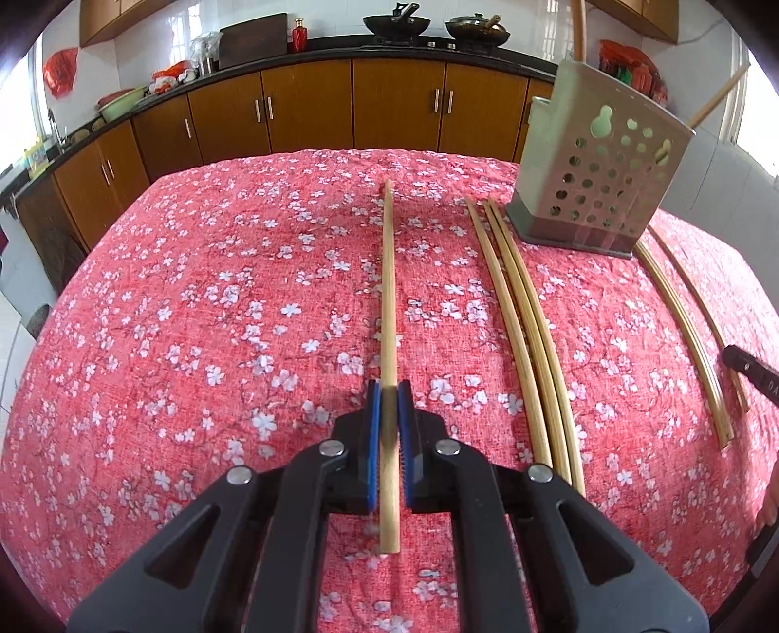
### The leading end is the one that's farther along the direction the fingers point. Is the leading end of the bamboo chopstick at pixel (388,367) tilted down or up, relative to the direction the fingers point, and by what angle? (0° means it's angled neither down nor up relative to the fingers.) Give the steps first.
Ends: upper (388,179); lower (389,553)
Axis, lower to upper (right, down, forward): [-0.01, -0.78, 0.62]
Fingers: [-0.01, -0.26, 0.97]
Result: 36° up.

